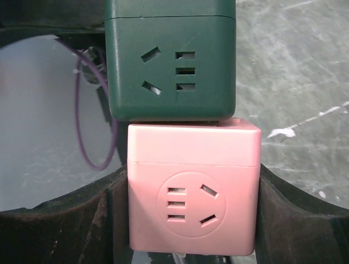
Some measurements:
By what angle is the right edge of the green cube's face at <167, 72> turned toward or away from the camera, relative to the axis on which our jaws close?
toward by 1 degree
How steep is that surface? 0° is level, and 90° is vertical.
24 degrees
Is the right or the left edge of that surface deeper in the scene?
left
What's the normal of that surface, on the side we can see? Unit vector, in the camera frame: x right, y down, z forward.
x=-0.15, y=0.10, z=-0.98
